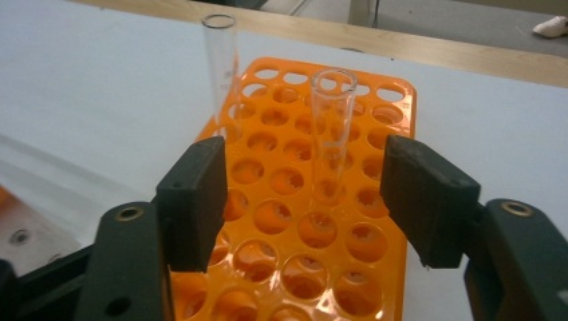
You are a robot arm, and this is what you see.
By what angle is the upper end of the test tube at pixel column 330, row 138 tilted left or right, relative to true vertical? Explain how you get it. Ends: upper column 333, row 68; lower column 326, row 205
Axis, lower to upper (right, down, forward): (-0.09, -0.63, -0.77)
Up: (-0.02, -0.63, -0.77)
Result: Left by 4°
